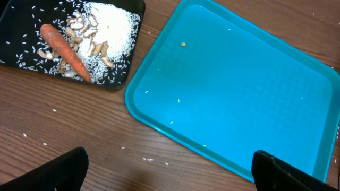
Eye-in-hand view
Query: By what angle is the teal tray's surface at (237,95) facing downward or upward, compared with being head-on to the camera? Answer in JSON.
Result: {"direction": "up", "degrees": 15}
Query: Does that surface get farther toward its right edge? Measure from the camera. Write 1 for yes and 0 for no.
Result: 1
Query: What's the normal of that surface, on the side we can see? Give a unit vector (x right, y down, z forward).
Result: [0.14, -0.22, -0.97]
